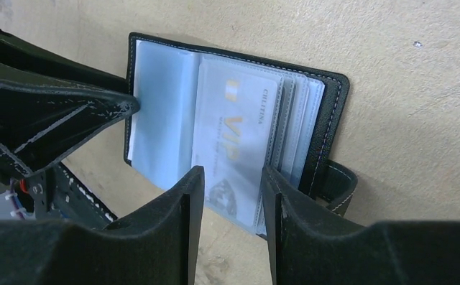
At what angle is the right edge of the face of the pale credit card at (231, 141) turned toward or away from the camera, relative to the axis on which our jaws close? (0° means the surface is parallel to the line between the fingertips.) toward by 38 degrees
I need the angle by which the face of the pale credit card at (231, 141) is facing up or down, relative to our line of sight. down by 16 degrees
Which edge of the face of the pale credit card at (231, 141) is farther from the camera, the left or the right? left
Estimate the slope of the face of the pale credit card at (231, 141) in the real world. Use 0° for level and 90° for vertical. 3 degrees
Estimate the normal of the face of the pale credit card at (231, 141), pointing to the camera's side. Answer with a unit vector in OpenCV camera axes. [-0.64, 0.21, -0.74]
